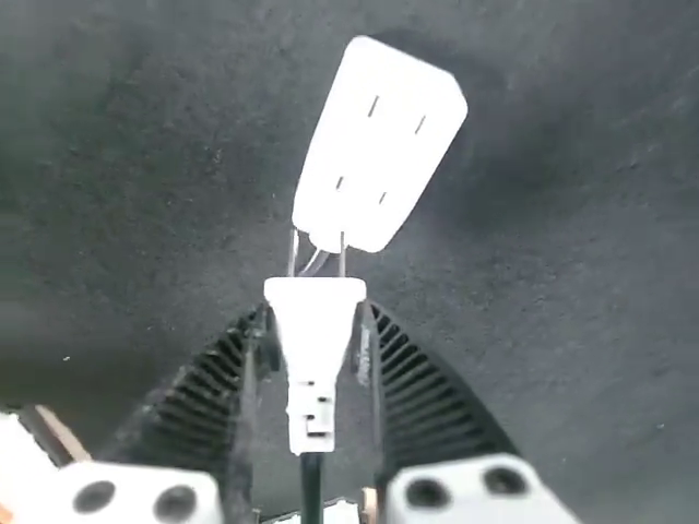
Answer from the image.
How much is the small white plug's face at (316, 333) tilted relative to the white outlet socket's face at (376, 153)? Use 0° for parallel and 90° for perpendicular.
55°
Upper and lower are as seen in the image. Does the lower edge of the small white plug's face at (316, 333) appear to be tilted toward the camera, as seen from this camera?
yes
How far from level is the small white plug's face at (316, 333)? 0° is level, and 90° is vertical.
58°
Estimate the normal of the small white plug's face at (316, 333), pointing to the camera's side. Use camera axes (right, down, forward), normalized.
x=0.04, y=-0.34, z=-0.94
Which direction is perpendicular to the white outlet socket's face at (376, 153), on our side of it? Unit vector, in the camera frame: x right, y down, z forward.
x=-0.07, y=0.58, z=-0.81
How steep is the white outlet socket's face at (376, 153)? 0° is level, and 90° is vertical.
4°
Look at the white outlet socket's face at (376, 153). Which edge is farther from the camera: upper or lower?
lower
